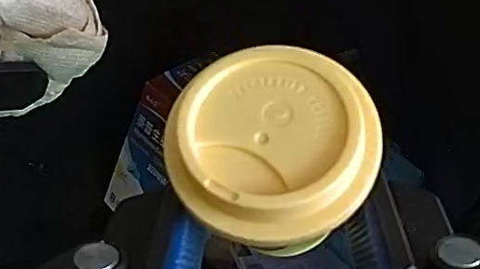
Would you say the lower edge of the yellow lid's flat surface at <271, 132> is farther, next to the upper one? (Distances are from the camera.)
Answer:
no
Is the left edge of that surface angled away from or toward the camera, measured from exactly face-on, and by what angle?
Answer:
away from the camera by 5 deg
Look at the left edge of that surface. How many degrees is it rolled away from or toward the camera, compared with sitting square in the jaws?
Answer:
away from the camera by 4 deg
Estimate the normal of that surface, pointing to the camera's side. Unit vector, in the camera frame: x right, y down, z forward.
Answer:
(-0.12, -0.43, -0.90)
